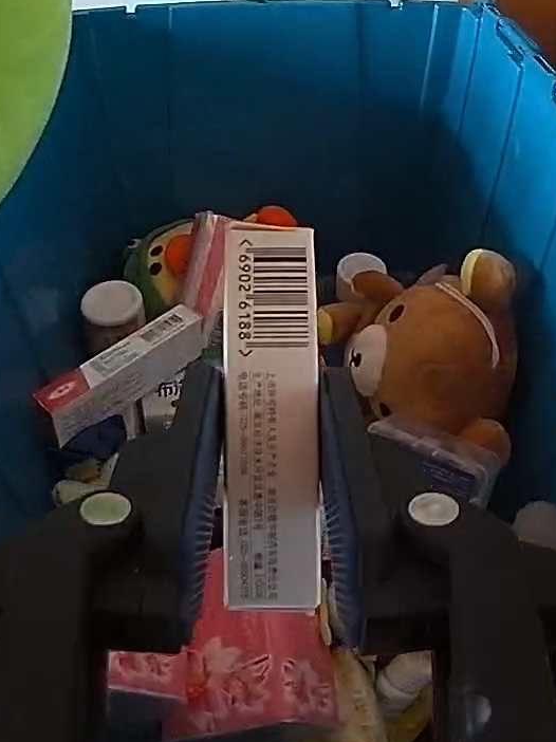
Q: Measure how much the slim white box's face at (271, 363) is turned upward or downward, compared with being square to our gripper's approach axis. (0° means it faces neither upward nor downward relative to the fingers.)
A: 34° upward
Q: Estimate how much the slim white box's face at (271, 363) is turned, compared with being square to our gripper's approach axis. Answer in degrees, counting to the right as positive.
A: 0
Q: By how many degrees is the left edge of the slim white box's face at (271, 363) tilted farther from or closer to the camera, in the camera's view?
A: 1° closer to the camera
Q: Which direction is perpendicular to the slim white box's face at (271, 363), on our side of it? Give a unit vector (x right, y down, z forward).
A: (0.03, -0.10, -0.99)
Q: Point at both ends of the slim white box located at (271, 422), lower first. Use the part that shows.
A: (275, 621) and (266, 220)
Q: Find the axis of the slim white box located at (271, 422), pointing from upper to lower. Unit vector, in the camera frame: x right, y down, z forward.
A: (0.02, 1.00, -0.06)
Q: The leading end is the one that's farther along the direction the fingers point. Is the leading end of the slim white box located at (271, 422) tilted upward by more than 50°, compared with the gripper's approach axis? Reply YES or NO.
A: YES
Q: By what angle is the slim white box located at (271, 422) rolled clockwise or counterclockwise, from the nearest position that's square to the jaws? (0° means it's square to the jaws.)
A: 1° counterclockwise
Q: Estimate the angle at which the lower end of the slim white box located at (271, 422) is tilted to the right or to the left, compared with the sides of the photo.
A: 1° to the right
